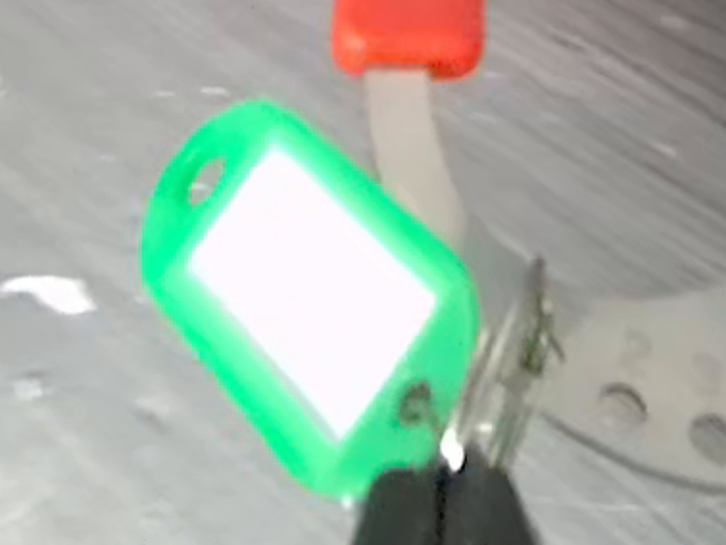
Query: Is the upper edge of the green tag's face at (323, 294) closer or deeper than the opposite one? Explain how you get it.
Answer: Normal (right, down, forward): x=-0.33, y=-0.15, z=-0.93
Result: deeper
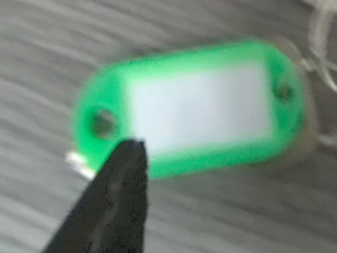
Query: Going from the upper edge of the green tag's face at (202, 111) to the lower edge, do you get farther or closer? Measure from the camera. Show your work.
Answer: Normal (right, down, forward): x=-0.15, y=0.18, z=-0.97
Result: farther
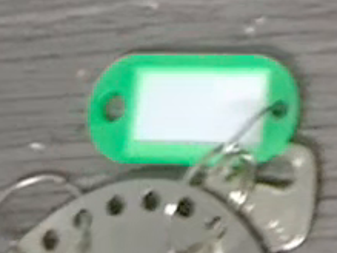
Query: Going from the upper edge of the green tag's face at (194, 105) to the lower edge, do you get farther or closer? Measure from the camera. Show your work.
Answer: Normal (right, down, forward): x=-0.48, y=-0.12, z=-0.87
Result: closer
